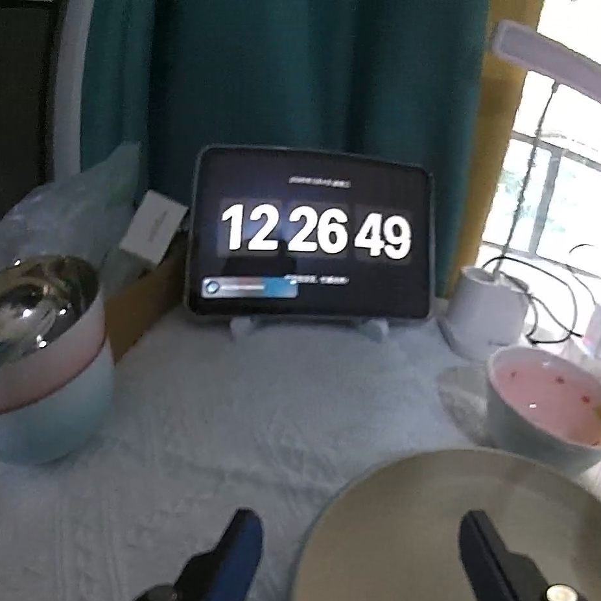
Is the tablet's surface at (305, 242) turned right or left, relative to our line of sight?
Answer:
right
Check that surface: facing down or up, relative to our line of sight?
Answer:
up
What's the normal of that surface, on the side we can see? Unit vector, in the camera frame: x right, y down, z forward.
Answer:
x=0.15, y=-0.08, z=-0.99
